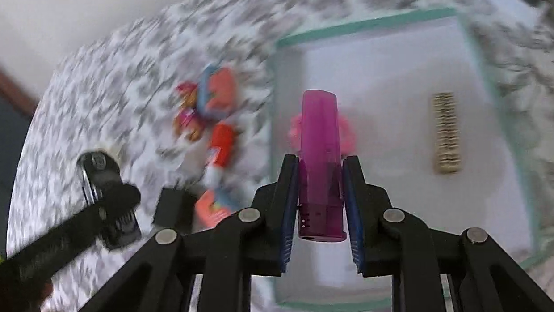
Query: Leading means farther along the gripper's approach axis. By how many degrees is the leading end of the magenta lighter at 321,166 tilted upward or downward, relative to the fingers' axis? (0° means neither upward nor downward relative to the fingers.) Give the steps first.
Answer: Ends: upper 323,89; lower 319,242
Axis, lower to upper (right, down, forward): [0.07, -0.97, 0.22]
Fingers: [0.13, -0.48, 0.87]
Result: 48 deg up
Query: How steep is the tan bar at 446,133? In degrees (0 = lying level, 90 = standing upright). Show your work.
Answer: Ends: upper 443,92; lower 448,174
Axis, lower to upper (right, down, forward): [0.20, -0.95, 0.26]
Up: [-0.36, -0.33, -0.87]
Result: 1 deg
